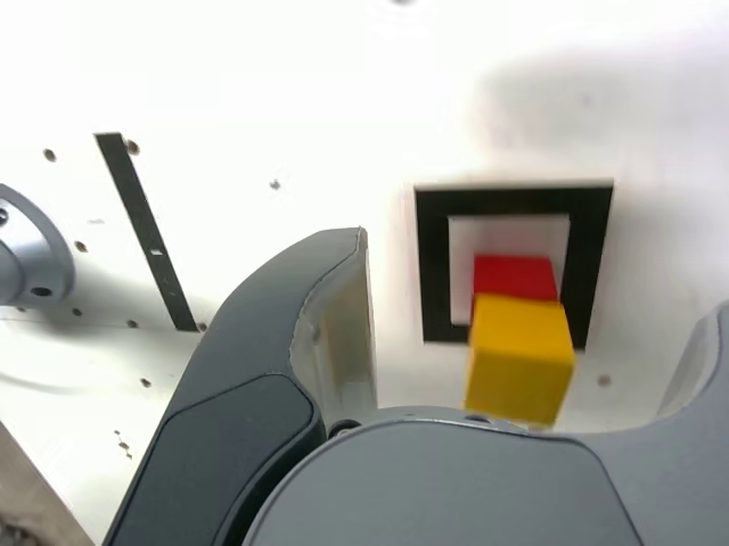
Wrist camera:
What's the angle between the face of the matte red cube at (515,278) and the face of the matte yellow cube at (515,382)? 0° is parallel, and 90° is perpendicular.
86°

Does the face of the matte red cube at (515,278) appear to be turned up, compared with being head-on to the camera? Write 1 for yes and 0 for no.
1

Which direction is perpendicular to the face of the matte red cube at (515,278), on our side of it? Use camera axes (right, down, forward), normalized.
x=-0.05, y=-0.84, z=-0.54

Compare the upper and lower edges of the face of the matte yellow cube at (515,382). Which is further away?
lower

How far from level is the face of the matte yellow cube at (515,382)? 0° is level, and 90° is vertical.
3°

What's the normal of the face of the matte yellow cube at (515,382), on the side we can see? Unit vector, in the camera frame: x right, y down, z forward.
x=-0.22, y=0.47, z=-0.85

